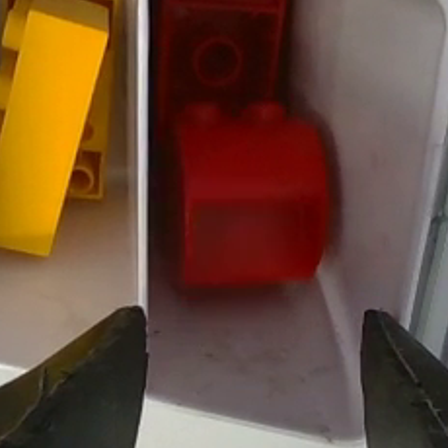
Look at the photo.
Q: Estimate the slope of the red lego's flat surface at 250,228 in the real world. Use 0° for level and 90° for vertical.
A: 4°.
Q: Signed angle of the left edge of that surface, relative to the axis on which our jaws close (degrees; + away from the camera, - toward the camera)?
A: -10
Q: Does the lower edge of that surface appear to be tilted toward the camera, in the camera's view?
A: No.
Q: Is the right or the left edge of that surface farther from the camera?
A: The right edge.
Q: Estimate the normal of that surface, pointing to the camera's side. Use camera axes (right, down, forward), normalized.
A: (0.10, 0.39, -0.92)
